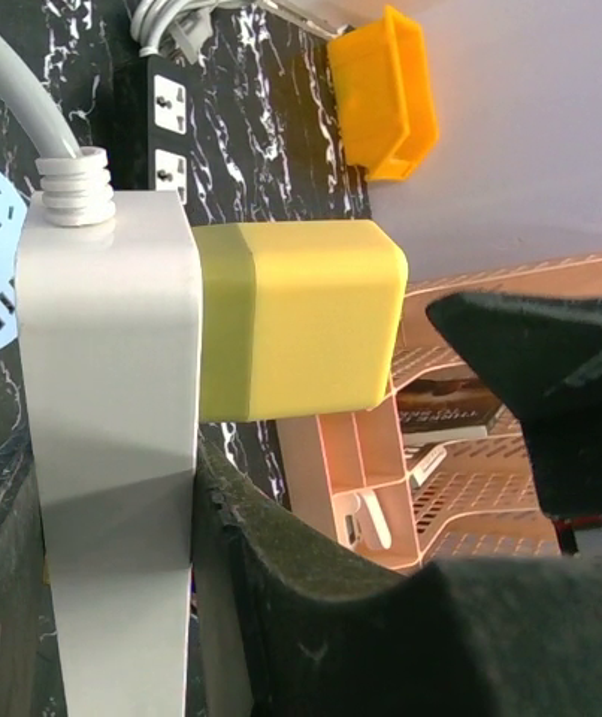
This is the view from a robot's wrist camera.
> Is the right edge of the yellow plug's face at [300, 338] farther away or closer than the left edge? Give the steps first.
Normal (right, down, forward): [0.28, 0.43, -0.86]
Result: Farther away
